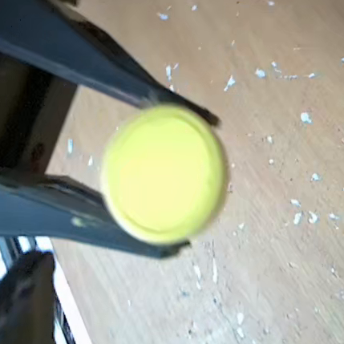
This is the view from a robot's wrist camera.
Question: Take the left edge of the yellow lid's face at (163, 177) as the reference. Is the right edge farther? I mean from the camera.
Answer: No.

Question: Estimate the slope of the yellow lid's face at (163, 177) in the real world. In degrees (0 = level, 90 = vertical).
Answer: 14°.

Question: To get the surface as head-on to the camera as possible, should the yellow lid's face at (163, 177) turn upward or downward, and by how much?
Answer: Turn it up by 2°.

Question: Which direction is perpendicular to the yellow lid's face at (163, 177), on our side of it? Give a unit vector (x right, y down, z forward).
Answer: [-0.18, 0.02, -0.98]

